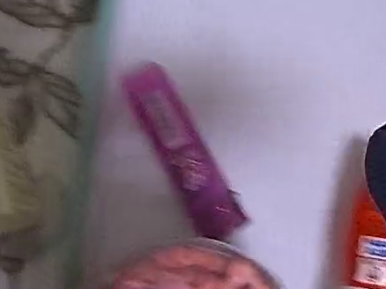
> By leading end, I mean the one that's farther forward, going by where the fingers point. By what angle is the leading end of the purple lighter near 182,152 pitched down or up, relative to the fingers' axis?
up by 35 degrees
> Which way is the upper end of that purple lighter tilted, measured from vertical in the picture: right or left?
left
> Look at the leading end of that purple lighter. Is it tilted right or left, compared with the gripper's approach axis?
left
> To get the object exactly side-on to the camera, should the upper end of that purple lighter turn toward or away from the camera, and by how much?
turn it toward the camera by 17 degrees
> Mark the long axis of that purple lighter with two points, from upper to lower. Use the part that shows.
136,65 and 228,238
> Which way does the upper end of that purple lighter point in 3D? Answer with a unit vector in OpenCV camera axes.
(-0.45, -0.84, 0.29)
